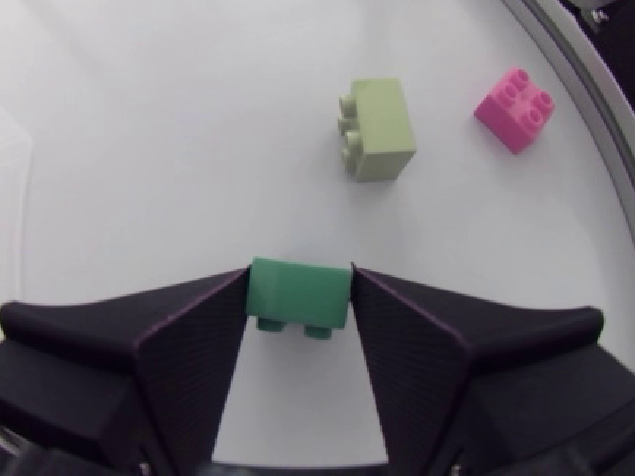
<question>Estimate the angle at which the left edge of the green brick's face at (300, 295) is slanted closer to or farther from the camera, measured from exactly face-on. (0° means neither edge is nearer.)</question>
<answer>0 degrees</answer>
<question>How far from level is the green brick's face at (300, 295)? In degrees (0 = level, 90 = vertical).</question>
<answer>3 degrees</answer>
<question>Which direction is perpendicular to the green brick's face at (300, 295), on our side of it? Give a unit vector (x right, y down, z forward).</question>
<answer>x=0.05, y=-0.10, z=-0.99</answer>
